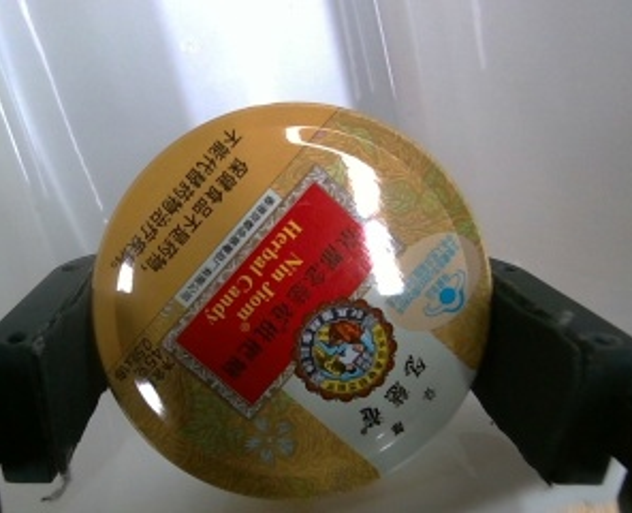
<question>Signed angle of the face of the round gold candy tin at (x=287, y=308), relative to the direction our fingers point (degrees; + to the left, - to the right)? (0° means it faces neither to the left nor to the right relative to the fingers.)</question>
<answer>-1</answer>
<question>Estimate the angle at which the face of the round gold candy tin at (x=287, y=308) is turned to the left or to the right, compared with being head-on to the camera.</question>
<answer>Right by 7°</answer>
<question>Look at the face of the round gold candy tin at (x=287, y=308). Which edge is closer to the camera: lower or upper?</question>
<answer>Upper</answer>
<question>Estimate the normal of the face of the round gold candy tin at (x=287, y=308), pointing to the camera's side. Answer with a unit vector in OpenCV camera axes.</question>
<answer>(0.18, 0.14, -0.97)</answer>
